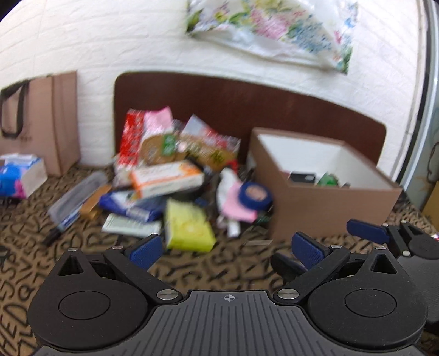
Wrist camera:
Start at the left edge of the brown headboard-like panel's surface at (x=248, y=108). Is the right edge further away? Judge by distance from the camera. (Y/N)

Y

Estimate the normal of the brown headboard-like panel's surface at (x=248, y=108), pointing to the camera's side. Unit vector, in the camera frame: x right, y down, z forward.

(0.08, 0.41, -0.91)

